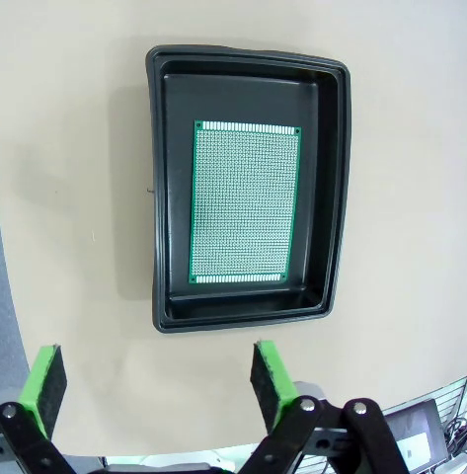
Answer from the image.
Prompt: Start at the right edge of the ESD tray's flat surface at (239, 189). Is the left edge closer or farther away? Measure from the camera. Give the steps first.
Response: Normal (right, down, forward): (0.26, 0.30, -0.92)
Result: Closer.

